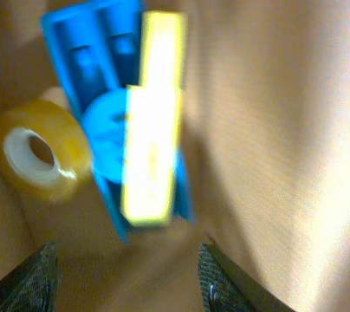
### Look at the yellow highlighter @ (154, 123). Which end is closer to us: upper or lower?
the upper end

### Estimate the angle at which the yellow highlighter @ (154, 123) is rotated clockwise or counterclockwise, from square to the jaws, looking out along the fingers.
clockwise by 5 degrees

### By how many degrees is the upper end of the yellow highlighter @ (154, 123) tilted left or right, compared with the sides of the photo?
right by 7 degrees

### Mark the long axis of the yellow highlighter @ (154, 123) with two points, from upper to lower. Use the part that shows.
(167, 12) and (142, 226)

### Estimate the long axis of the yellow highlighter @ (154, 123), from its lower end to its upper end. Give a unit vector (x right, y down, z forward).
[0.14, -0.95, -0.29]

